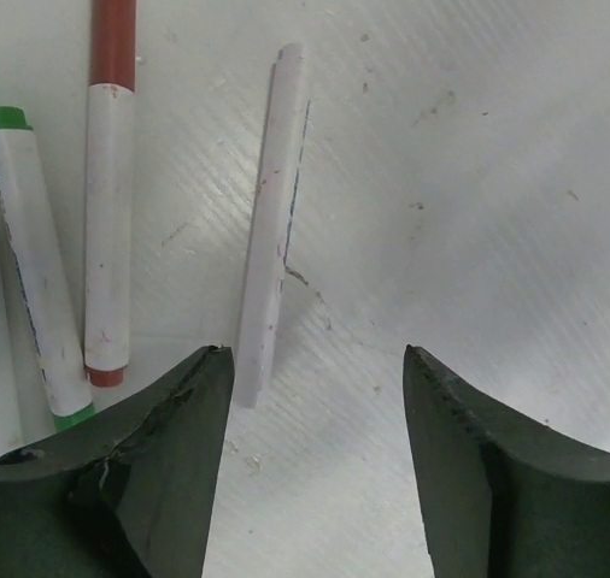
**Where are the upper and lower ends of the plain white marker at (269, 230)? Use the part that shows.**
(295, 42) and (246, 407)

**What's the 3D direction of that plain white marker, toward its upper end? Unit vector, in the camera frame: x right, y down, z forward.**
(0.14, -0.98, -0.11)

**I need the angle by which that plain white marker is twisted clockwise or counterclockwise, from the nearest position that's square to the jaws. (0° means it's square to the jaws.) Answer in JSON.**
{"direction": "CW", "degrees": 11}

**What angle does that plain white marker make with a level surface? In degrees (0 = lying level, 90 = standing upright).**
0°

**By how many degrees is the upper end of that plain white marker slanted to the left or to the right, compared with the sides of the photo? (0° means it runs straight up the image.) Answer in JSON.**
{"direction": "right", "degrees": 8}

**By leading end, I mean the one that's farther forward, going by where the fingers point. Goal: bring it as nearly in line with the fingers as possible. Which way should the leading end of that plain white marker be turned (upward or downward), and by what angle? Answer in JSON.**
{"turn": "down", "degrees": 47}

